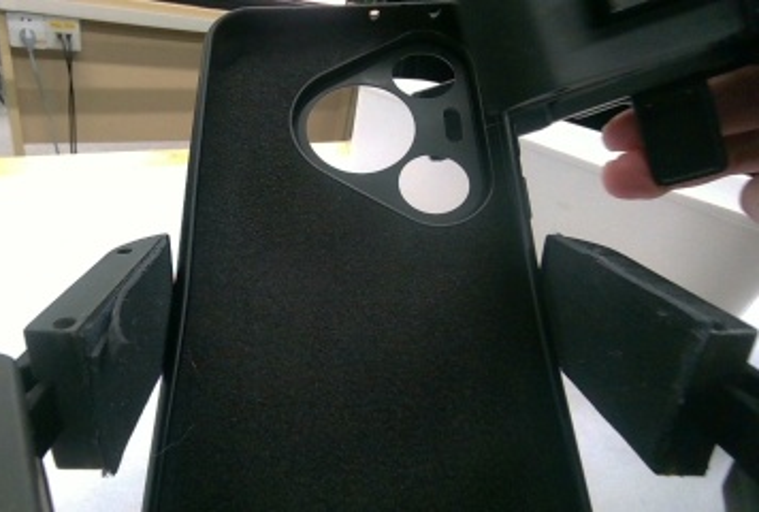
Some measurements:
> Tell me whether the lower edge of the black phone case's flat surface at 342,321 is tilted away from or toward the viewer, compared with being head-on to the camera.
toward the viewer
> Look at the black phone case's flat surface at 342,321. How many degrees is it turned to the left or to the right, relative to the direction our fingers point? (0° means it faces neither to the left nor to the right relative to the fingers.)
2° to the right
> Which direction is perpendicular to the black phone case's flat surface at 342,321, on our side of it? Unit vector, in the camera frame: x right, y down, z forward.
[0.16, -0.40, -0.90]
